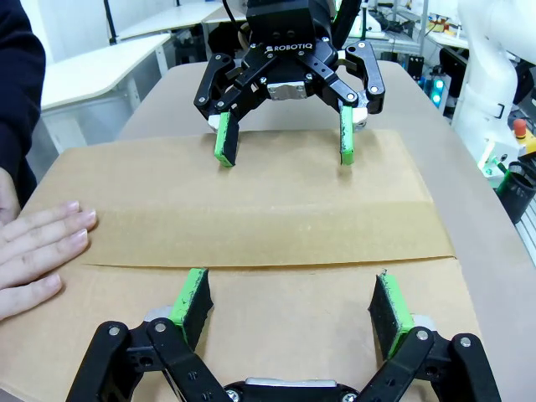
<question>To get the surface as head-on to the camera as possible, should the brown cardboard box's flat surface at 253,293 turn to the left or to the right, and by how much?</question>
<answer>Turn it to the right by 8°</answer>
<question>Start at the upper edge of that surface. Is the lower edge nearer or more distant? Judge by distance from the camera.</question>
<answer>Nearer</answer>
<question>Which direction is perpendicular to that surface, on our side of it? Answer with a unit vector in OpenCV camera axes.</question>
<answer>x=-0.08, y=-0.76, z=-0.64</answer>
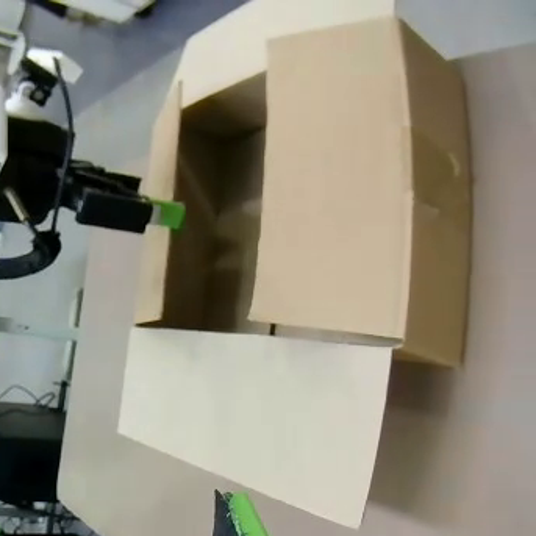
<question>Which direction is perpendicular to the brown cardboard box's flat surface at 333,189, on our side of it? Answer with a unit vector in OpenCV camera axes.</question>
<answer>x=-0.50, y=-0.18, z=-0.85</answer>
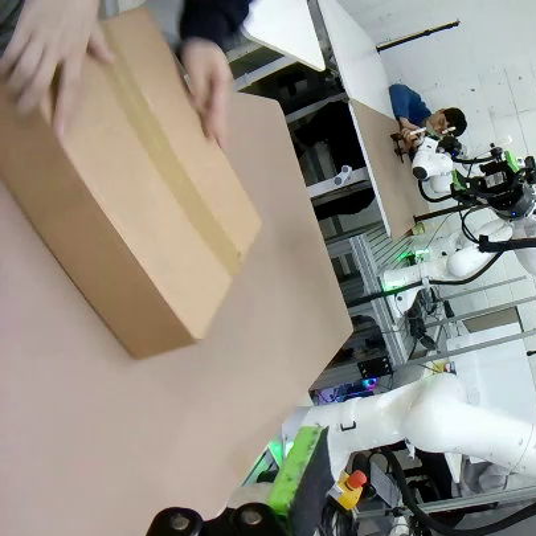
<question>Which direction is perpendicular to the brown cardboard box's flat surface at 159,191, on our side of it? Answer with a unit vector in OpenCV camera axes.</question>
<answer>x=0.82, y=-0.29, z=-0.49</answer>
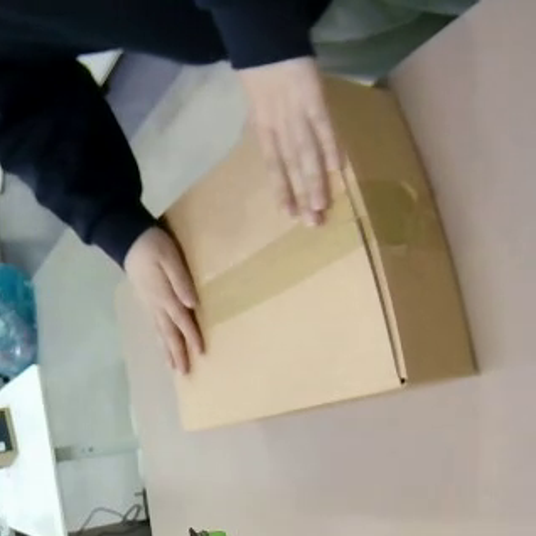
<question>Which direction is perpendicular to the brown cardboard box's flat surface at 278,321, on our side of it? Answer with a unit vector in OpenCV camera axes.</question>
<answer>x=-0.82, y=0.05, z=-0.57</answer>
